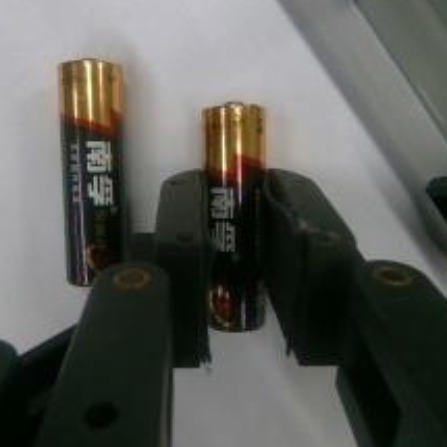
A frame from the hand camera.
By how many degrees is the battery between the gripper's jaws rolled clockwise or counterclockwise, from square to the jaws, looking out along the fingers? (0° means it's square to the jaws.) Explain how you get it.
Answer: Ends: upper (235, 102); lower (237, 331)
Axis, lower to upper (right, down, forward): [-0.01, -0.99, -0.12]
Fingers: [-0.05, -0.32, 0.95]
Result: counterclockwise by 1°
